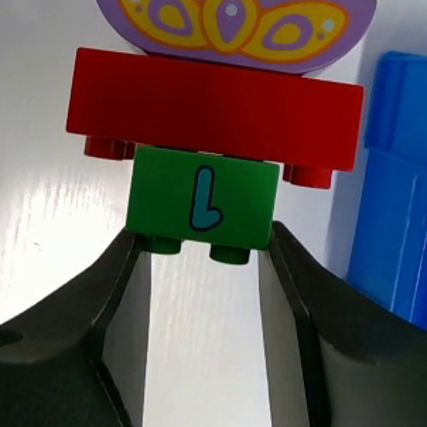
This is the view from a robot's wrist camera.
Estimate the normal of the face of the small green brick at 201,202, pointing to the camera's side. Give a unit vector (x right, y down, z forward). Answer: x=0.00, y=0.14, z=-0.99
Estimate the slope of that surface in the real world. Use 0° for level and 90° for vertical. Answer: 21 degrees
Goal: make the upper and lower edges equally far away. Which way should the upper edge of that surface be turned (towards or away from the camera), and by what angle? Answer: Turn it 7 degrees away from the camera
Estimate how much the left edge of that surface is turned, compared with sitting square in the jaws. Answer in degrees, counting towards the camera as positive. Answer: 0
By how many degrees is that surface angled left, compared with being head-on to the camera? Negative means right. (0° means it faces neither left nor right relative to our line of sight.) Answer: 1
